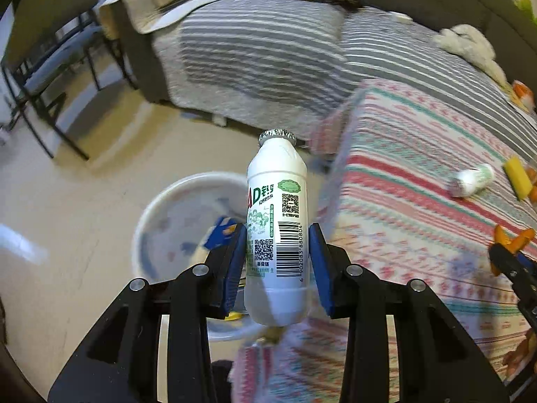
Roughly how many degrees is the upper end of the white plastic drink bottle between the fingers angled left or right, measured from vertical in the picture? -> left by 1 degree
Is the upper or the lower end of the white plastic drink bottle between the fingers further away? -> upper
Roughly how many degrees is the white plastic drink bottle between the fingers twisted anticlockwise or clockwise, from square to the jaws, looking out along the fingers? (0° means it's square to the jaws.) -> anticlockwise by 1 degree
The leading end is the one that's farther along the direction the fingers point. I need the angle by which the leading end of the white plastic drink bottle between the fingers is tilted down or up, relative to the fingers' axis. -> up by 53 degrees
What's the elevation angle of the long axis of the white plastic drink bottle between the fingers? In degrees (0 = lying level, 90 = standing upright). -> 9 degrees
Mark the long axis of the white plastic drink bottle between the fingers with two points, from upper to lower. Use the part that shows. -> (277, 128) and (280, 327)
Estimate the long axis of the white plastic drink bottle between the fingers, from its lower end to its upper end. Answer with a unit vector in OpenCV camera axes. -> [0.00, -0.97, 0.25]
